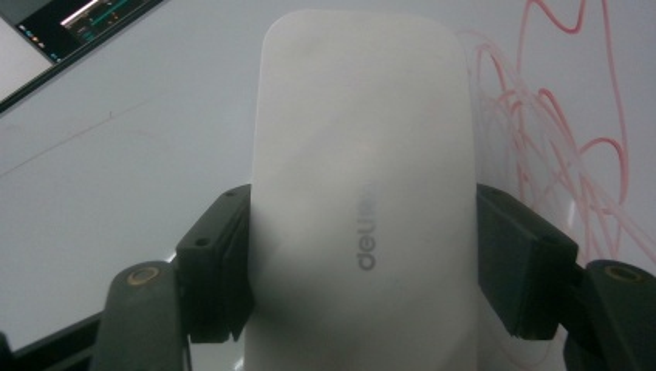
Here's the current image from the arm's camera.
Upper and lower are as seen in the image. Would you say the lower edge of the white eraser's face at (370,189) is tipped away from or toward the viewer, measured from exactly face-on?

Toward.

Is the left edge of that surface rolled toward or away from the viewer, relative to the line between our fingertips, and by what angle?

Toward by 2 degrees.

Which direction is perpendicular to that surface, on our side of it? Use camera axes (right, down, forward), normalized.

[0.03, -0.15, -0.99]

